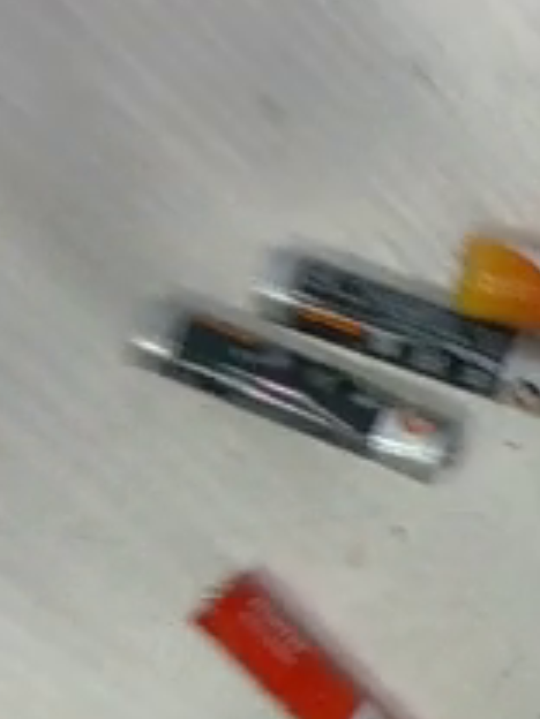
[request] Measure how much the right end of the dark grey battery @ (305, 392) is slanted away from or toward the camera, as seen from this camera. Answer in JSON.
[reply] {"direction": "toward", "degrees": 11}
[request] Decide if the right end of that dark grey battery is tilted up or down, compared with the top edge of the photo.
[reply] Down
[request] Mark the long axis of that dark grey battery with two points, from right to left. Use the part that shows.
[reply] (458, 458) and (140, 320)
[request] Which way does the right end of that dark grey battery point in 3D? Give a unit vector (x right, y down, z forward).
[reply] [0.90, 0.38, -0.22]
